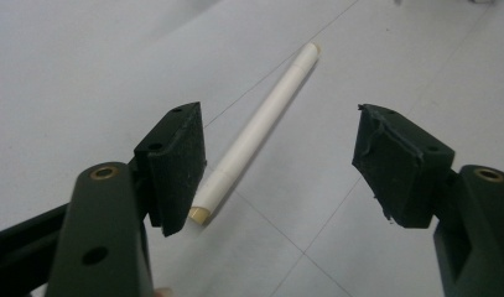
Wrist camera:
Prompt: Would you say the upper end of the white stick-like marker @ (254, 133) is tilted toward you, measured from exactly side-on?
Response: No

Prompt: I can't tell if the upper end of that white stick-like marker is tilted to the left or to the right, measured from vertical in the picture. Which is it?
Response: To the right

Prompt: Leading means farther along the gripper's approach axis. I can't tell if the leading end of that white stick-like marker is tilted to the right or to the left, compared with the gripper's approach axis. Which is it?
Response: To the right

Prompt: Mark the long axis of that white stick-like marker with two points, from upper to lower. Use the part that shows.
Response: (316, 45) and (193, 220)

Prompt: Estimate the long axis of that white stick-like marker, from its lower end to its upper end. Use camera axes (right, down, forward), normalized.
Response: (0.52, -0.76, 0.40)

